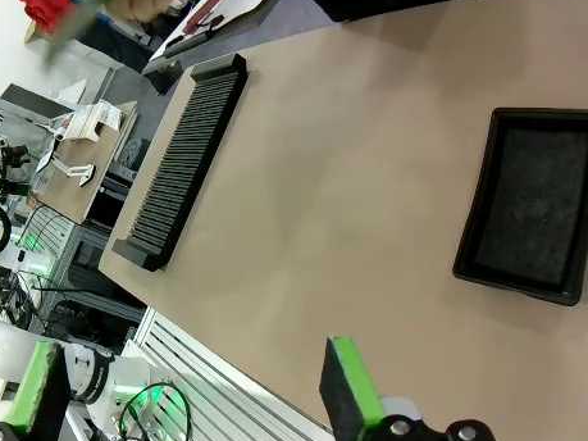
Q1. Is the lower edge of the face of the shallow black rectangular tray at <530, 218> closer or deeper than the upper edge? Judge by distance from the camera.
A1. Closer

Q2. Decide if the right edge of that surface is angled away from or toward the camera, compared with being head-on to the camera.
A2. Toward

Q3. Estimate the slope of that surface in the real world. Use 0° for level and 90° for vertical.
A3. 1 deg

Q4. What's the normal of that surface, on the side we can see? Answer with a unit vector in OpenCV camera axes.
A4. [-0.64, -0.38, -0.67]

